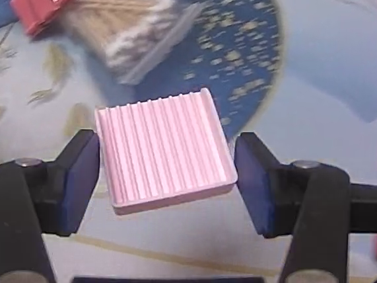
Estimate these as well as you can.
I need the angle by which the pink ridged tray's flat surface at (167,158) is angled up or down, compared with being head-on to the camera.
26° up

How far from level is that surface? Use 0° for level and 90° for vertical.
3°

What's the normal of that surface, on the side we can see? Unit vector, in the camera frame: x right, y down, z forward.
x=-0.02, y=-0.47, z=-0.88

